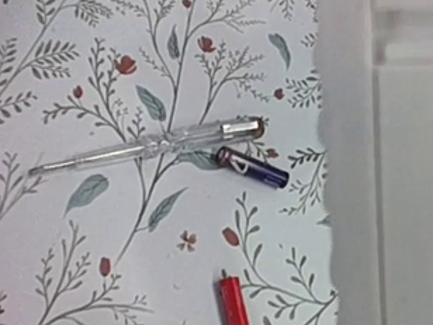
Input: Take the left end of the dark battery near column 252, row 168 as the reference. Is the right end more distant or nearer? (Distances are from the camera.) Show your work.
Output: Ends: right column 287, row 183; left column 216, row 152
Axis, left to right (right, down, forward): [0.88, 0.36, 0.31]
Result: More distant.
